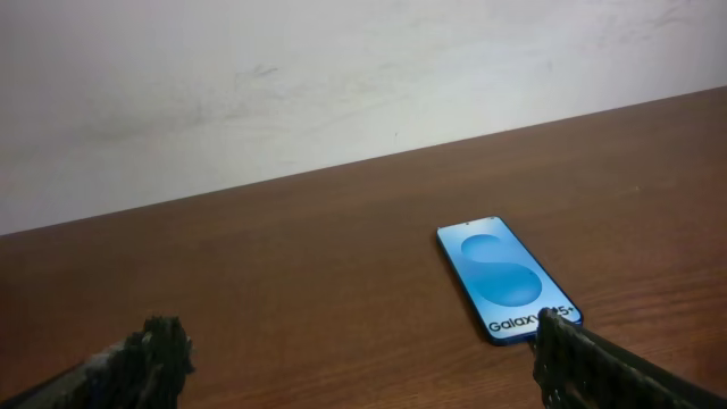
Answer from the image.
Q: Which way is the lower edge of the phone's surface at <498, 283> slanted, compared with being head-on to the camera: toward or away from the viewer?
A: toward
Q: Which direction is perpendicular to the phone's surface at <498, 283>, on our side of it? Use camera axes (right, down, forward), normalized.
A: (-0.18, -0.85, -0.50)
